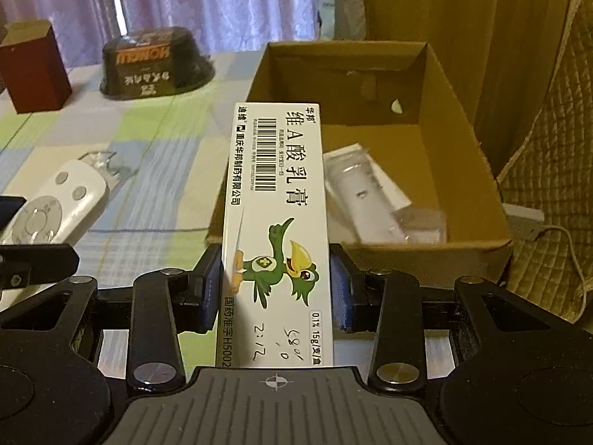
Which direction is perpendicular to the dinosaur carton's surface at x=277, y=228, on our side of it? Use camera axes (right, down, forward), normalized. (0.04, -0.45, -0.89)
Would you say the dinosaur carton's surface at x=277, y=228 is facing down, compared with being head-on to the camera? no
